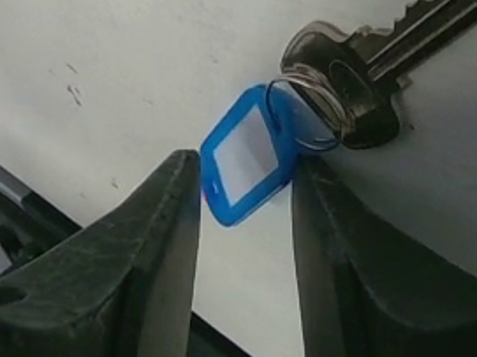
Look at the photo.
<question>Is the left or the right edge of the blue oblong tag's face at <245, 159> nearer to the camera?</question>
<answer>right</answer>
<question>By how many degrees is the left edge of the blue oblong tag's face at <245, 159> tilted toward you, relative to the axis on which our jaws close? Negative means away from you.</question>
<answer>-49</answer>
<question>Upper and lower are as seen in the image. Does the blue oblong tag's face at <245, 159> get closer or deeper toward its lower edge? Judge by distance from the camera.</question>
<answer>deeper</answer>
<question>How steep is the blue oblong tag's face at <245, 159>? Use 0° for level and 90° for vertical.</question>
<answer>19 degrees</answer>
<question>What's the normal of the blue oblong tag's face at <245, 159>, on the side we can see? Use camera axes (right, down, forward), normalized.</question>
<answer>(-0.77, 0.32, -0.55)</answer>
